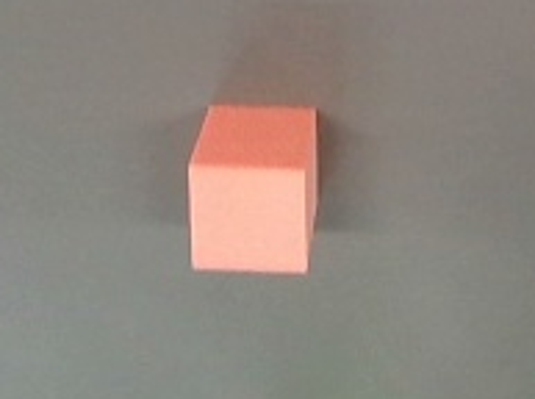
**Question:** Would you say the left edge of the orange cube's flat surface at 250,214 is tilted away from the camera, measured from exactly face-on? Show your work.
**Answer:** Normal (right, down, forward): (-0.13, 0.54, -0.83)
Result: yes

